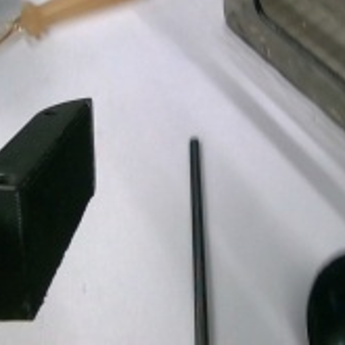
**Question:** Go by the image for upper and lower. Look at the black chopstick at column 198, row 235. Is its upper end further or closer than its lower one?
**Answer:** Further

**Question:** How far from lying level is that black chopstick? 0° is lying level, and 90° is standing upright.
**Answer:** 0 degrees

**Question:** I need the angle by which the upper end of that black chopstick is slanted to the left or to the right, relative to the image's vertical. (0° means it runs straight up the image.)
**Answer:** Left by 2 degrees

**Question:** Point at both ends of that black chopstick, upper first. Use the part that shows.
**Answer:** column 195, row 138 and column 202, row 344

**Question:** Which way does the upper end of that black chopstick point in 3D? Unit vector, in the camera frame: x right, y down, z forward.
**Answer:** [0.00, -0.90, 0.44]

